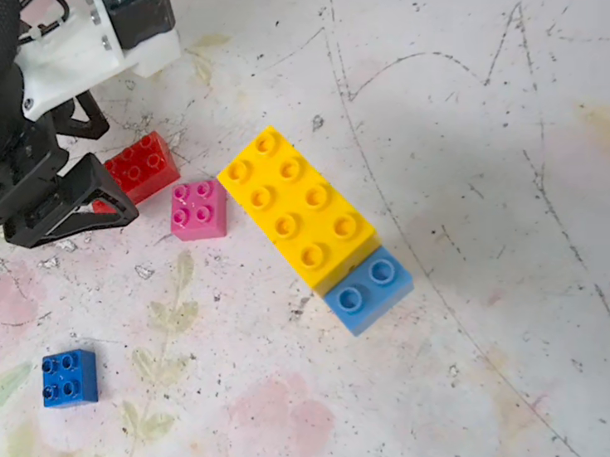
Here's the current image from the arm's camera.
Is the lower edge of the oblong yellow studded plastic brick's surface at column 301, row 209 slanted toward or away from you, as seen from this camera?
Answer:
toward
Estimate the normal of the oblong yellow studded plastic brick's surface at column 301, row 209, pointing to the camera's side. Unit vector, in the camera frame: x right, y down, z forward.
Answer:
x=-0.24, y=-0.28, z=-0.93
